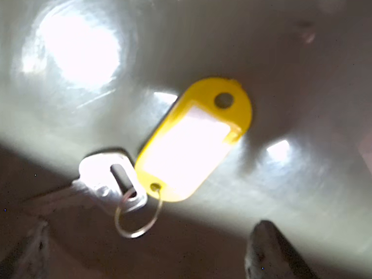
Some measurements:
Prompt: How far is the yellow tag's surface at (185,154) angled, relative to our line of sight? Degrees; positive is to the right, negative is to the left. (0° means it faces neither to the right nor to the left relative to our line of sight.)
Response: -7

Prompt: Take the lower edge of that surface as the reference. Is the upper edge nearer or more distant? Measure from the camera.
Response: Nearer

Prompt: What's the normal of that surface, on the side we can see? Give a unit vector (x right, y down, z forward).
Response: x=-0.09, y=0.57, z=-0.82

